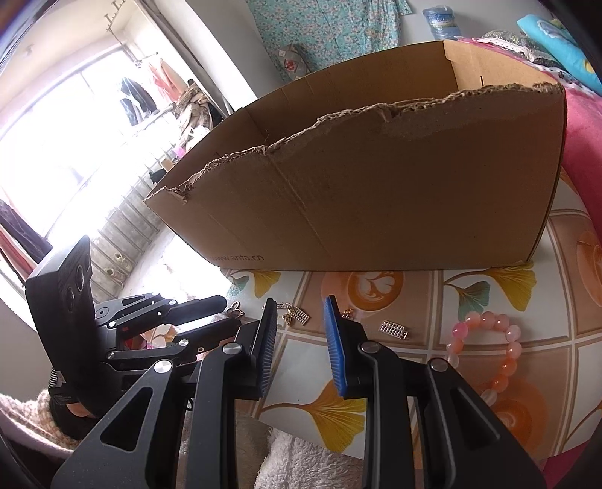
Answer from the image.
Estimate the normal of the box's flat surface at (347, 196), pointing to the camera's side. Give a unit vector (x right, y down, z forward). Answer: (-0.28, 0.81, -0.52)
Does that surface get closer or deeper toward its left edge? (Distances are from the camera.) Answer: Deeper.
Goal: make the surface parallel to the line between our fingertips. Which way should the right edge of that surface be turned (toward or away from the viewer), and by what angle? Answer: Turn it 17 degrees away from the viewer.
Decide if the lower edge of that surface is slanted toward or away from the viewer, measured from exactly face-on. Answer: Away.
